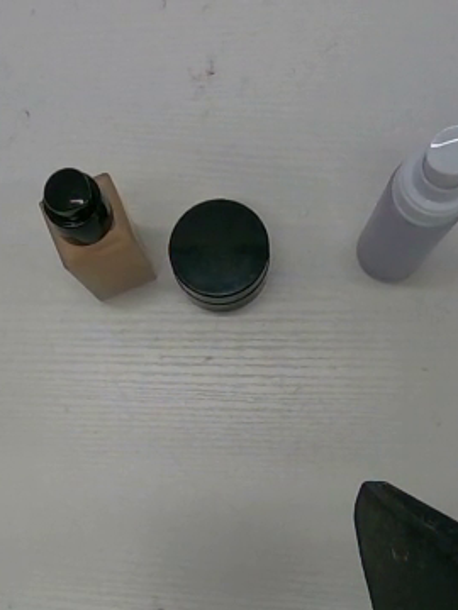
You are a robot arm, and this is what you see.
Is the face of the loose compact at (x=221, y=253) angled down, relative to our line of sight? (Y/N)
N

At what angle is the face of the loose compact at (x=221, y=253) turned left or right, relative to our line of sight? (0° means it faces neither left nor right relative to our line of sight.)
1° left.

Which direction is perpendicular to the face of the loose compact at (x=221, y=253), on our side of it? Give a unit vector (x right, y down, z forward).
x=-0.01, y=-0.21, z=-0.98

